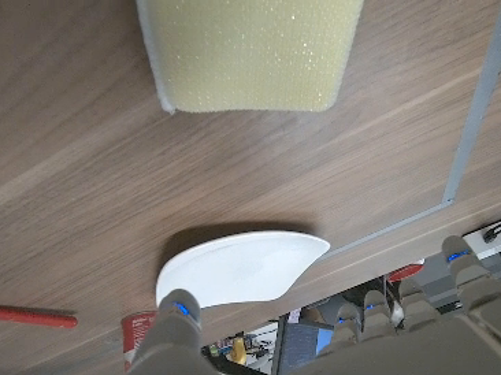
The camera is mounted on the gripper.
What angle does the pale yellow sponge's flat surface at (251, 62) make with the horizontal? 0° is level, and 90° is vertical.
9 degrees

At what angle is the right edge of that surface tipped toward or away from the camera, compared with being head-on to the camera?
Away by 8 degrees

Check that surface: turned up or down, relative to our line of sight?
Down

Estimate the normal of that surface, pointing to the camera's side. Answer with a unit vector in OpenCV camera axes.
[0.13, 0.73, -0.67]

